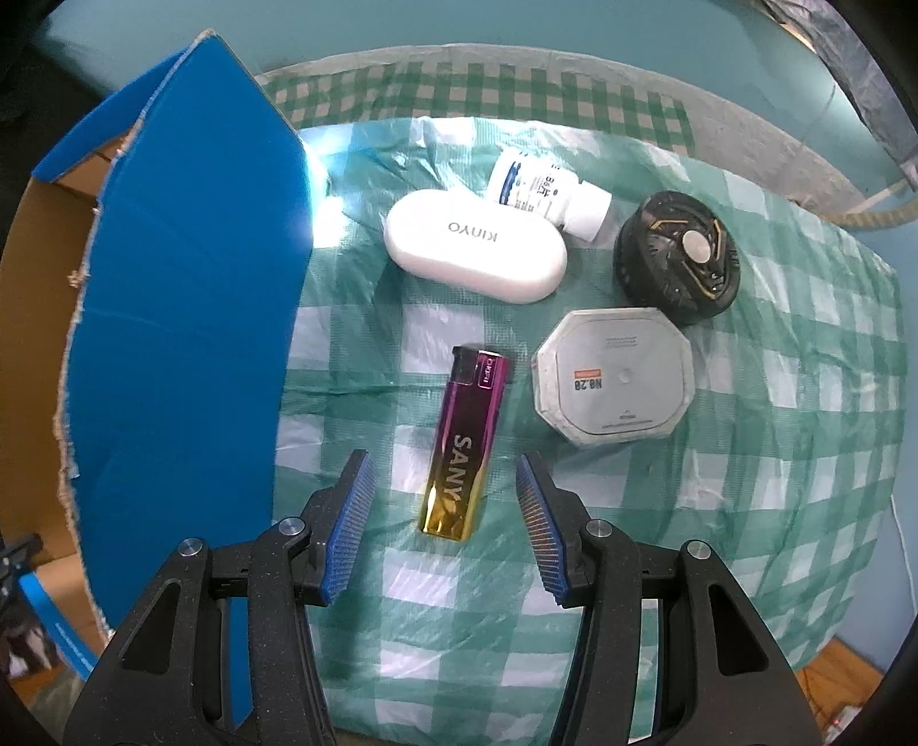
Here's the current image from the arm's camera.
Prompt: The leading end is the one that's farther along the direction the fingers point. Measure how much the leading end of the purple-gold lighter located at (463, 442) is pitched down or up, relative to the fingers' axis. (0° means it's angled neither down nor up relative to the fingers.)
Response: 74 degrees up

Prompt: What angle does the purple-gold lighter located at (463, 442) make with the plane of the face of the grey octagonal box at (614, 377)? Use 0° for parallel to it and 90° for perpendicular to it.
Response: 1 degree

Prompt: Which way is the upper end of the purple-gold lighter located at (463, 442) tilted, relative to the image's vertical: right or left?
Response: right

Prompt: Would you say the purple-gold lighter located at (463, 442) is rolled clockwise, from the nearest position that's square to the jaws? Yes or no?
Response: yes

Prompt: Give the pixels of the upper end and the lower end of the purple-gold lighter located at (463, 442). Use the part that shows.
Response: (482, 345) and (443, 539)

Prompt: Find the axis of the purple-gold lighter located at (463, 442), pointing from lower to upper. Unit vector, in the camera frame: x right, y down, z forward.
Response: x=0.18, y=-0.98, z=0.02

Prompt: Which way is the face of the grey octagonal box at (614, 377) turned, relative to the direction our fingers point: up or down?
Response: up

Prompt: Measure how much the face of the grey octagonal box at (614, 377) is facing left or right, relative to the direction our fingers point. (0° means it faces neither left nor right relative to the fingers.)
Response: 7 degrees left

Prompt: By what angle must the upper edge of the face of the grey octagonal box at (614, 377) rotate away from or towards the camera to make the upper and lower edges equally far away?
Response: turn it 3 degrees towards the camera

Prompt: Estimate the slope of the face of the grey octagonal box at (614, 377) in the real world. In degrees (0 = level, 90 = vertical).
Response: 0 degrees

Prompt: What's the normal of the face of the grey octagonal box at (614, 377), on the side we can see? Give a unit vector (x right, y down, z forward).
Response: x=-0.07, y=-0.05, z=-1.00

